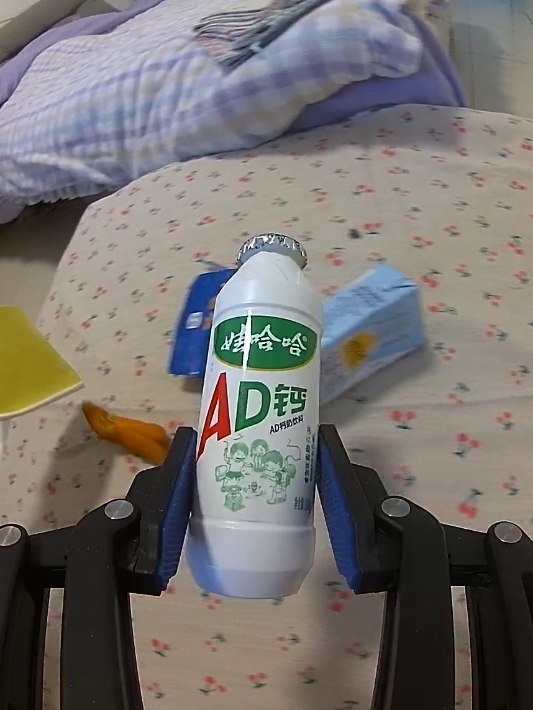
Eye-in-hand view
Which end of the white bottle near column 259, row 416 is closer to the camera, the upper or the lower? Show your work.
Ends: upper column 279, row 234; lower column 238, row 597
Axis, lower to upper (right, down, forward): (0.10, -0.94, 0.32)
Result: Lower.
